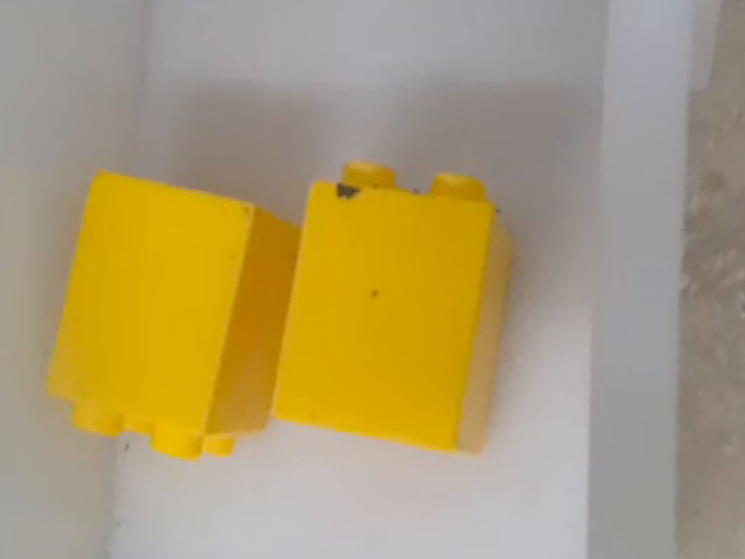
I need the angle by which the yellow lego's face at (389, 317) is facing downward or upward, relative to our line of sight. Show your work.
Normal (right, down, forward): x=-0.23, y=-0.14, z=-0.96
Result: 7° up
